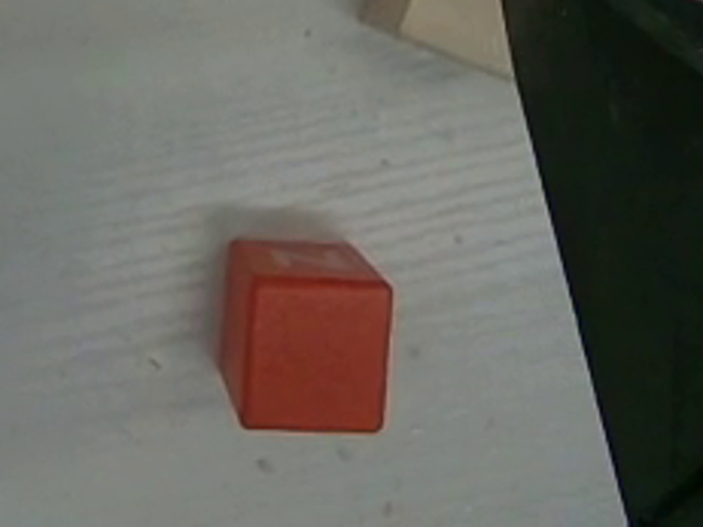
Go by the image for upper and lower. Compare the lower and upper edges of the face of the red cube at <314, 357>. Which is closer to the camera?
Upper
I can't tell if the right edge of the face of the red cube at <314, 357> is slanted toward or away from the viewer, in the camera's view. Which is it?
Away
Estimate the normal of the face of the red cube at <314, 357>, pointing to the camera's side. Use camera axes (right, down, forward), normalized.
(0.30, 0.29, -0.91)
